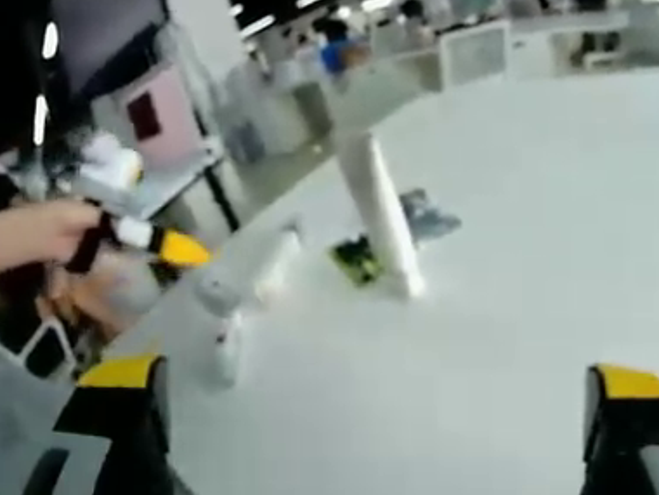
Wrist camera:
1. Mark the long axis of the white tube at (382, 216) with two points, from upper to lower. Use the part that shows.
(353, 135) and (411, 298)
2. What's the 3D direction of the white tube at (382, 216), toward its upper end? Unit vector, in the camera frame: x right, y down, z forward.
(-0.36, -0.80, -0.48)
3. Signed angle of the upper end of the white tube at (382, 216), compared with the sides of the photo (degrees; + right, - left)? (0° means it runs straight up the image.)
-20
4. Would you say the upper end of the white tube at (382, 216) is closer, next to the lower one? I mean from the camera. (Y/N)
Y
